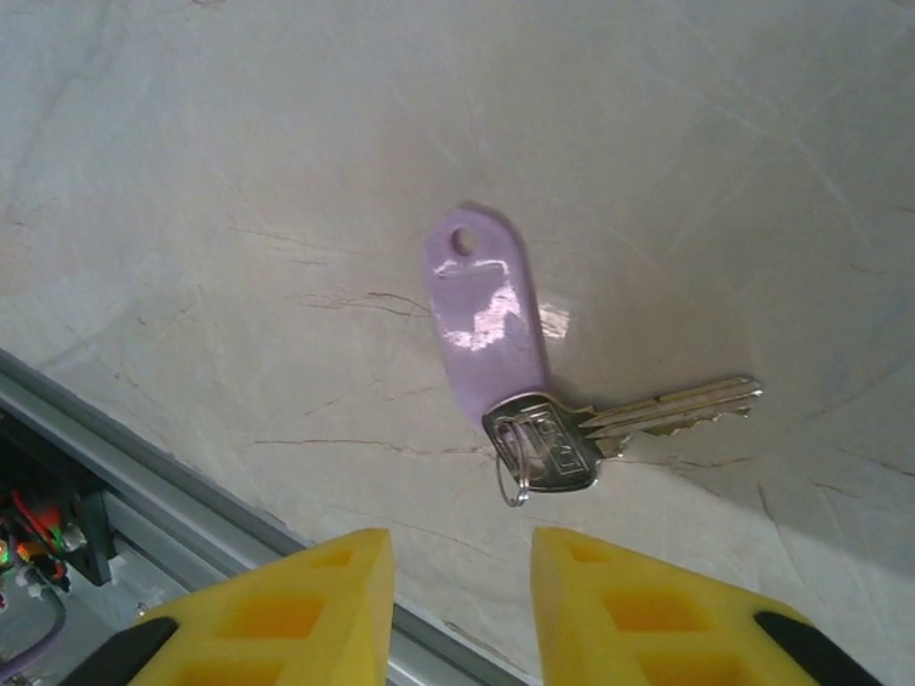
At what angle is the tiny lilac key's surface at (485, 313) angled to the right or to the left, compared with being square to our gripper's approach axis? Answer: 31° left
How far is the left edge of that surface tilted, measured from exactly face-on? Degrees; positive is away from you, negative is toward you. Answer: 29
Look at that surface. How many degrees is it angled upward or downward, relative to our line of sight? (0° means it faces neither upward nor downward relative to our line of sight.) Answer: 18° down
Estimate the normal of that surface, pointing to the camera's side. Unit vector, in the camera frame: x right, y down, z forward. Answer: x=-0.51, y=0.31, z=-0.80
